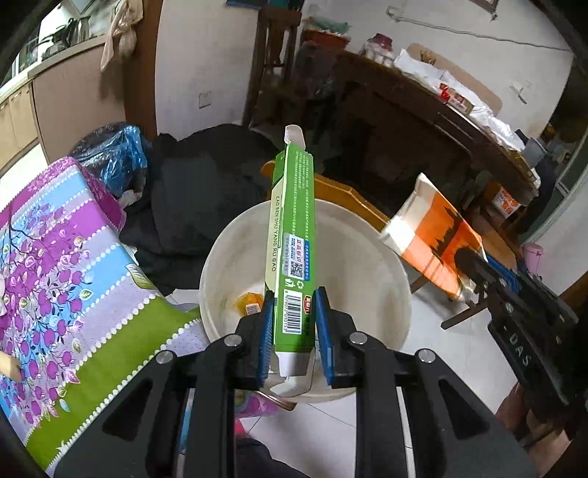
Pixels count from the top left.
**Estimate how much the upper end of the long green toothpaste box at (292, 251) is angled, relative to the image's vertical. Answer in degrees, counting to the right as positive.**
0

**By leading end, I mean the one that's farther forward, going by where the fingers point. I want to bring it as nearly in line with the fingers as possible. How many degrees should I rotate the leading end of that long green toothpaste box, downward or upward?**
turn it downward by 50 degrees

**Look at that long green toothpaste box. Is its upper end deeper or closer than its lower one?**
deeper

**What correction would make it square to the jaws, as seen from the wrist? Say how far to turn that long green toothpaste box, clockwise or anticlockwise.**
0 degrees

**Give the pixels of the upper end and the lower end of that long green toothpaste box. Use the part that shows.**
(293, 125) and (292, 376)

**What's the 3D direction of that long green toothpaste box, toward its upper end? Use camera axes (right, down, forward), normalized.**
[0.00, -0.90, 0.43]

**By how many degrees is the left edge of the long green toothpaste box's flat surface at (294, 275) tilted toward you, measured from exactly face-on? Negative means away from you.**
34

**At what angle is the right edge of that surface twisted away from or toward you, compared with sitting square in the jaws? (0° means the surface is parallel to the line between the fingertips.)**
away from me by 32 degrees

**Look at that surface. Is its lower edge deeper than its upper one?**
nope

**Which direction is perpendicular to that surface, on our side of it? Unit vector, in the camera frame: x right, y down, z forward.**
[0.54, -0.36, -0.76]

